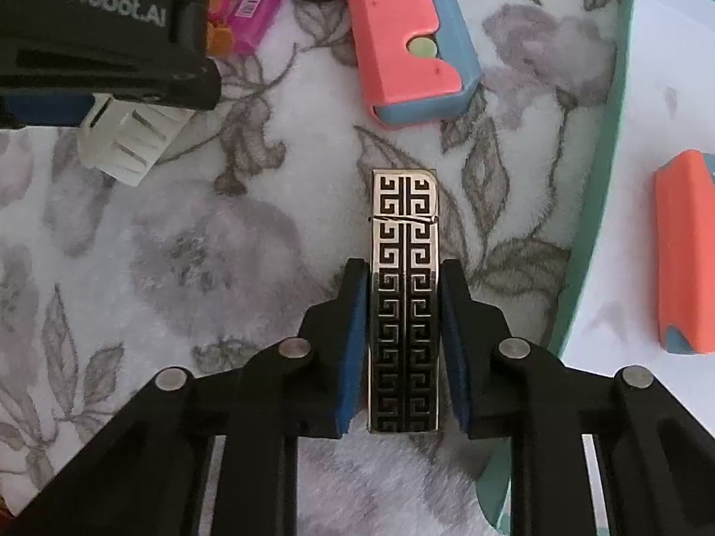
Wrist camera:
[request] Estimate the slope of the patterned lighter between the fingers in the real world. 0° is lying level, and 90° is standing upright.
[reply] 0°
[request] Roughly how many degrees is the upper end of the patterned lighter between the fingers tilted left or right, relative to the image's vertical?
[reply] 2° right
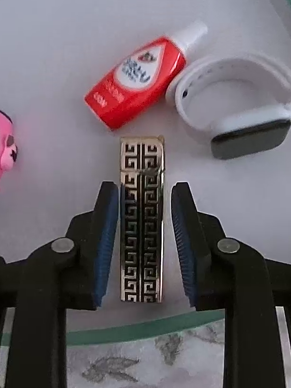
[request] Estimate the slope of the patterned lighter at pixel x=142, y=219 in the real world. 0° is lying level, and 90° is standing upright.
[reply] 1°
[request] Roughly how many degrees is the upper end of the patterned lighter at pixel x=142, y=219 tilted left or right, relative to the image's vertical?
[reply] 1° right
